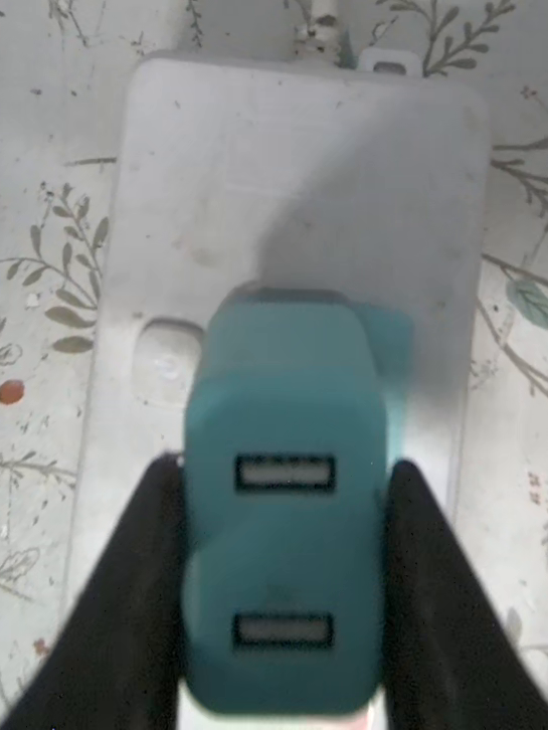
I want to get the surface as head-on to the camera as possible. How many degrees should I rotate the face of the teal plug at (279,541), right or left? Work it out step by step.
Normal (right, down, forward): [-0.02, 0.25, -0.97]
Result: turn it right by 1°
